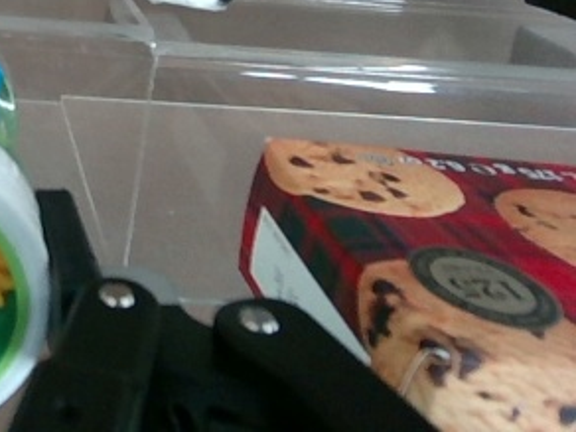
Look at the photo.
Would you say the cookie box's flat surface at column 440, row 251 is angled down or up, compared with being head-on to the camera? up
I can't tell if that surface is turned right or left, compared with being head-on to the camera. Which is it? right
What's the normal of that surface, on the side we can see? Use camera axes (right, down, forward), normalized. (0.19, -0.87, -0.46)
